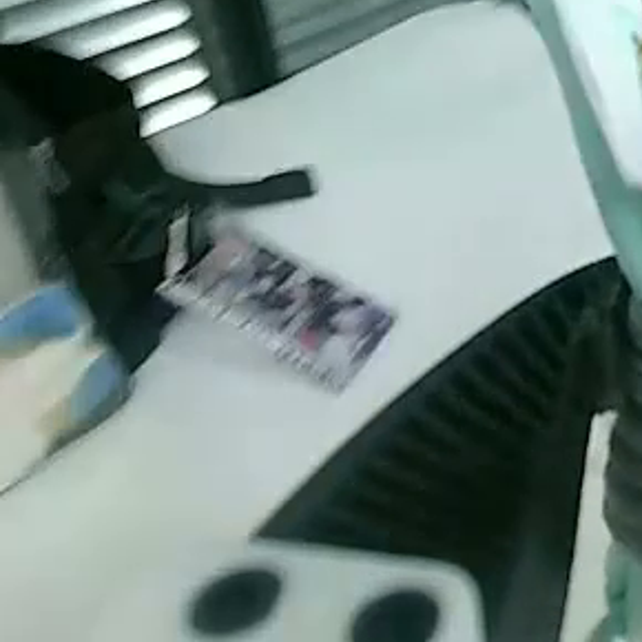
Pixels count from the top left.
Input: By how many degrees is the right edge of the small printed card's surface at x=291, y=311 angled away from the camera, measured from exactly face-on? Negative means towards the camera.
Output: 5
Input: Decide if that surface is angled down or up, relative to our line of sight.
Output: up
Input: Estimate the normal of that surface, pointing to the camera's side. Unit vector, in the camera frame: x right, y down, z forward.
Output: x=0.10, y=-0.46, z=-0.88
